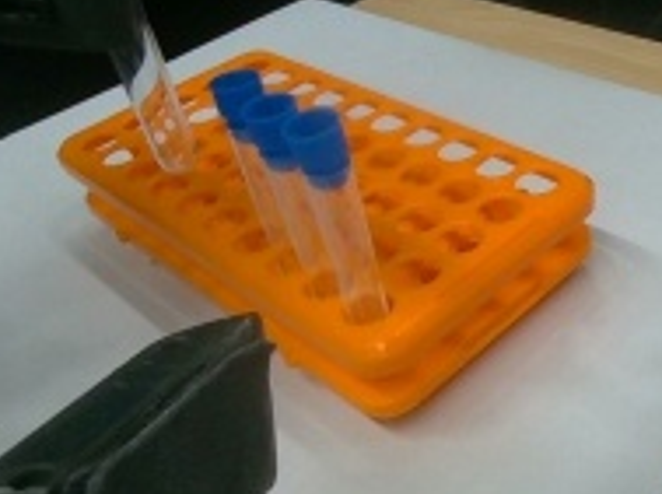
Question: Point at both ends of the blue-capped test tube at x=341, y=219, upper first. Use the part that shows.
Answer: x=312, y=111 and x=369, y=322

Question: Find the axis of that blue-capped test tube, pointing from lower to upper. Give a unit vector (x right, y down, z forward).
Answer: x=-0.20, y=-0.73, z=-0.66

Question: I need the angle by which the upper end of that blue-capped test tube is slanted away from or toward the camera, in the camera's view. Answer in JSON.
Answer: {"direction": "toward", "degrees": 40}

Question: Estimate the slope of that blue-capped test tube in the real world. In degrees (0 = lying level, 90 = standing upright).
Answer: 84°

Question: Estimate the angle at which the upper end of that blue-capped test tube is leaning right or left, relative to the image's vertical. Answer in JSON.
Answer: {"direction": "left", "degrees": 15}

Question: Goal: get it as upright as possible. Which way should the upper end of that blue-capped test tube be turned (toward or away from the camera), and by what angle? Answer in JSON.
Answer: {"turn": "away", "degrees": 5}

